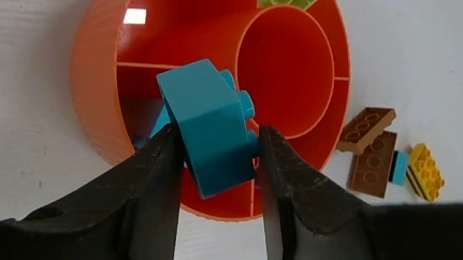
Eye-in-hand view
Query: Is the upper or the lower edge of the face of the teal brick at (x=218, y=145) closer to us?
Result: The upper edge
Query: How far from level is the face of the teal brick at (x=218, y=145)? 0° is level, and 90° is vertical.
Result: 30°
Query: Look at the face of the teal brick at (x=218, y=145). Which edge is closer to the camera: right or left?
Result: The left edge
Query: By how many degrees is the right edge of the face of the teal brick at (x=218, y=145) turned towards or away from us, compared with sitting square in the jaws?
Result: 14° away from us
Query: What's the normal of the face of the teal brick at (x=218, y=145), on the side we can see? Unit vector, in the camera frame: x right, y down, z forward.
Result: [0.23, 0.46, -0.86]
